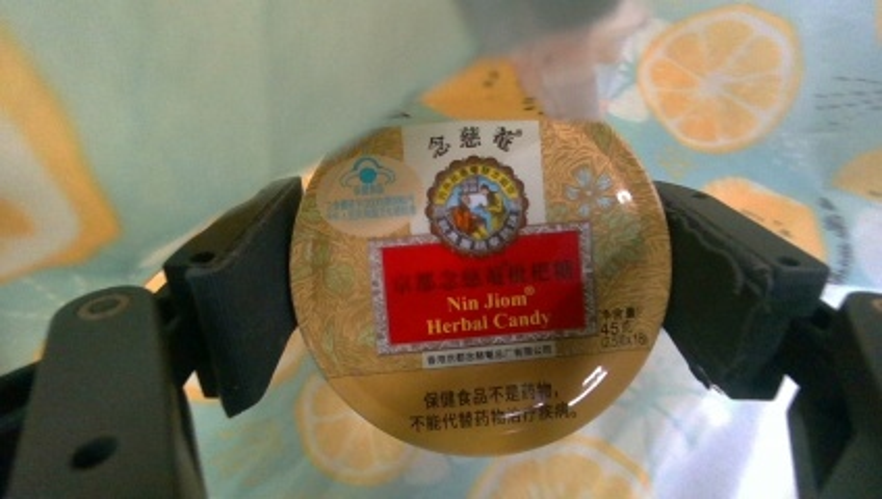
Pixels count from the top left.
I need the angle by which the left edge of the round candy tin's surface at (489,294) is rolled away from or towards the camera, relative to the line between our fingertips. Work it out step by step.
Normal (right, down, forward): x=0.02, y=0.05, z=-1.00
Line between the fingertips: x=1.00, y=0.00, z=0.00
Result: towards by 1°
